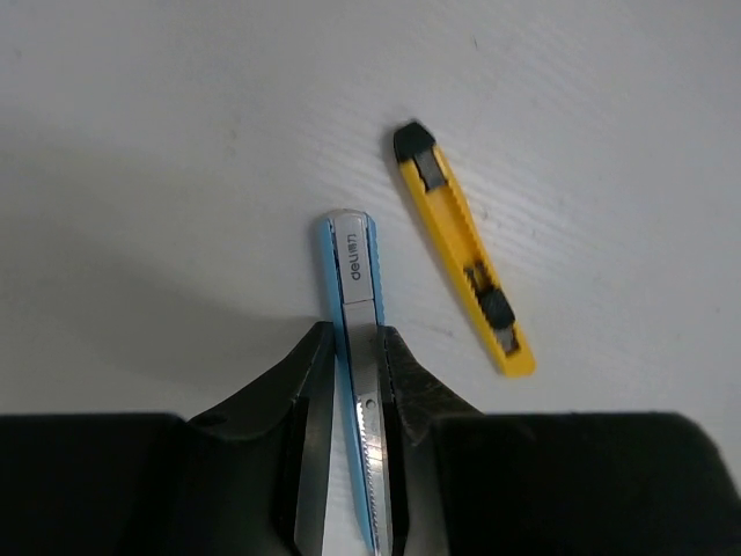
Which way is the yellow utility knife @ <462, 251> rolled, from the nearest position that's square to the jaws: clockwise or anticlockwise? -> anticlockwise
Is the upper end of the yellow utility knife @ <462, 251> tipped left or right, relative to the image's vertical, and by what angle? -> left by 24 degrees
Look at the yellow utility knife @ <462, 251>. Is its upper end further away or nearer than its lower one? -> nearer
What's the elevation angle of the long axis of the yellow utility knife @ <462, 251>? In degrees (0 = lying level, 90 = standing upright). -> 2 degrees
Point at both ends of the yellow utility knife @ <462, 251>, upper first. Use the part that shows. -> <405, 125> and <519, 378>
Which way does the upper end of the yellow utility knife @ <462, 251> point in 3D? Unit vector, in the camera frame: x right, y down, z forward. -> [-0.45, -0.85, -0.28]
